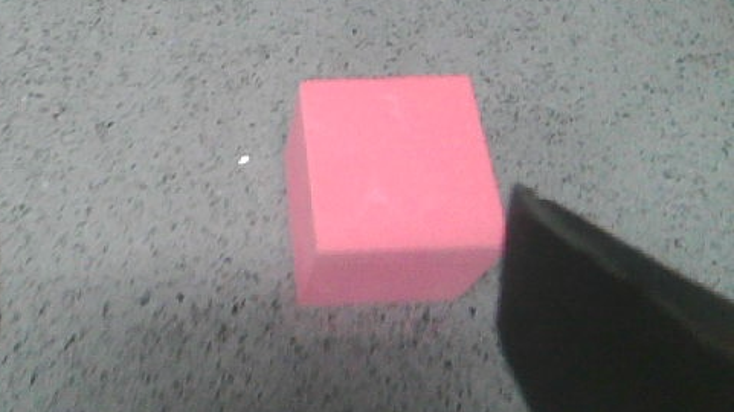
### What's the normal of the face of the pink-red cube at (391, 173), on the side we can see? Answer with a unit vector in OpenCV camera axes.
(0.17, -0.35, -0.92)

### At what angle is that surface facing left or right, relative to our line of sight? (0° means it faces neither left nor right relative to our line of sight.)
12° right.

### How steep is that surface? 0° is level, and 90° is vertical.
1°.

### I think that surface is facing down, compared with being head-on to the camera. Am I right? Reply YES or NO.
NO

